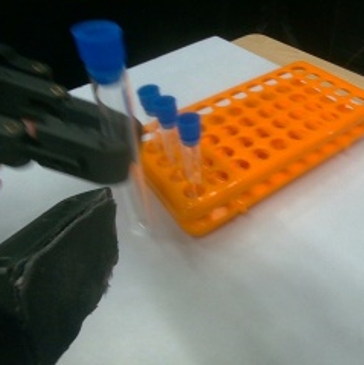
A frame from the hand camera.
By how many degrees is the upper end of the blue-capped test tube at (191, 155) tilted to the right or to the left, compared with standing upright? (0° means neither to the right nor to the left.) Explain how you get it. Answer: Ends: upper (187, 113); lower (195, 197)
Axis, lower to upper (right, down, forward): (-0.09, -0.66, -0.74)
Up: (-0.16, -0.69, -0.70)
Result: 4° right
